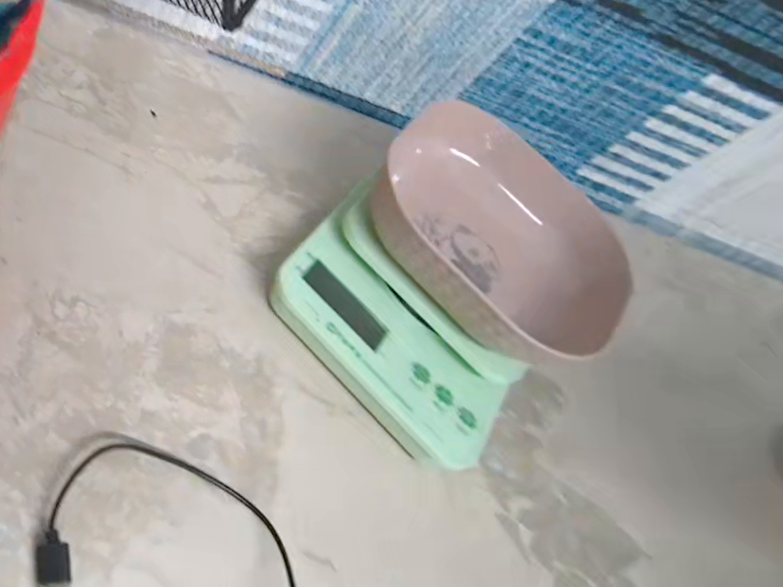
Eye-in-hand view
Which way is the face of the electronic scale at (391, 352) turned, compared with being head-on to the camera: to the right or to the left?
to the right
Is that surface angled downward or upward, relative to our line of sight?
upward
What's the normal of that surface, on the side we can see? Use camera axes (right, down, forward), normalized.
(0.63, -0.48, -0.61)
